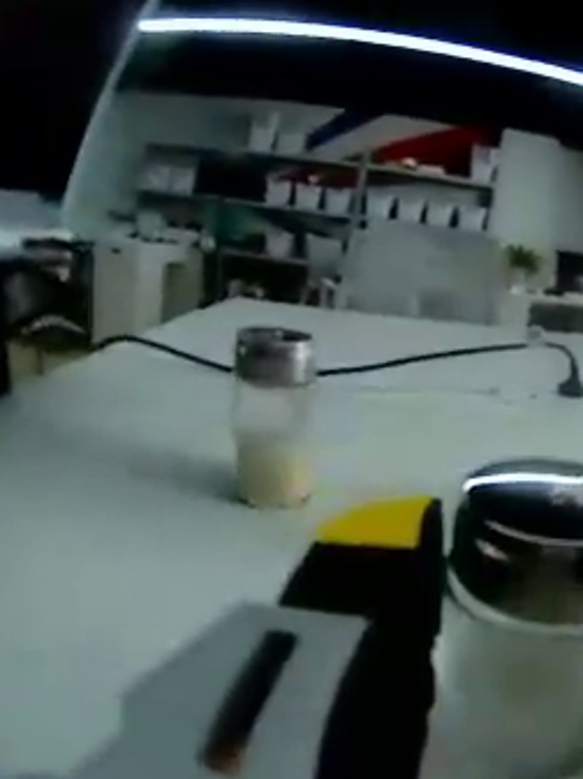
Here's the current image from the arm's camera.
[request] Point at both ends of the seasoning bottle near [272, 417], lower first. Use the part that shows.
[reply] [272, 507] and [278, 328]
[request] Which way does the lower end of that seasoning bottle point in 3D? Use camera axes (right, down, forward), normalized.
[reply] (-0.09, 0.97, 0.22)
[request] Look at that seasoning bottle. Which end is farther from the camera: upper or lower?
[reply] the lower end
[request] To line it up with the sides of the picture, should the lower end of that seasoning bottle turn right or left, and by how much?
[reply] turn it right by 2 degrees
